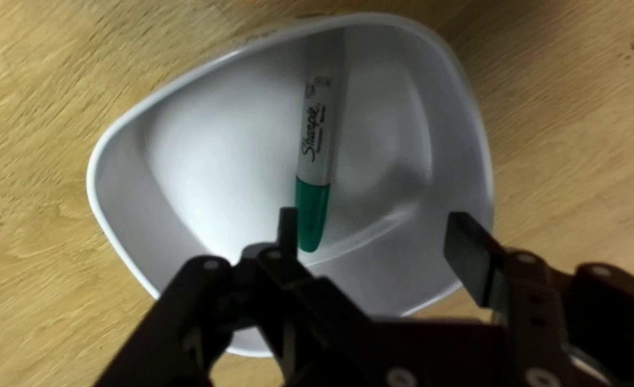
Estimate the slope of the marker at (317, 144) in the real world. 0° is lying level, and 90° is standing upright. 5°.
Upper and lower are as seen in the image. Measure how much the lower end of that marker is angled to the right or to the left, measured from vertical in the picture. To the left by 6°.
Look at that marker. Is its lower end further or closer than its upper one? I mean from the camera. Further.
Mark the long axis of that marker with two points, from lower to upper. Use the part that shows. (306, 251) and (328, 28)
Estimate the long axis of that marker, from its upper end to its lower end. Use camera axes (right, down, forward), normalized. (-0.10, 0.90, 0.42)
